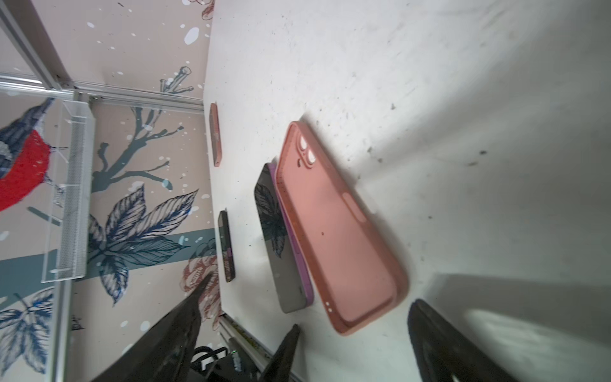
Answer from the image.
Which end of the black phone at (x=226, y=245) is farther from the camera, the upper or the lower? upper
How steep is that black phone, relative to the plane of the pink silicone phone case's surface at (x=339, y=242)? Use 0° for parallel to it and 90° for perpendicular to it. 0°
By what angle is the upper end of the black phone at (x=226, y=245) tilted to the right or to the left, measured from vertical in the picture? left by 8°
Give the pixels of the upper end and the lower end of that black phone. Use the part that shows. (x=221, y=210) and (x=231, y=281)
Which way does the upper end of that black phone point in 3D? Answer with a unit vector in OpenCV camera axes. (-0.27, -0.90, 0.34)
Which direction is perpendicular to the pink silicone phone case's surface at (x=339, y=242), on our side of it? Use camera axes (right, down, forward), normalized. (-0.86, 0.06, -0.51)
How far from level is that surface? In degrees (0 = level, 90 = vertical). 1°
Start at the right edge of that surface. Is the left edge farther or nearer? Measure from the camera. farther
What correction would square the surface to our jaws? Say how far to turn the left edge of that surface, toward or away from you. turn it toward me by 60°
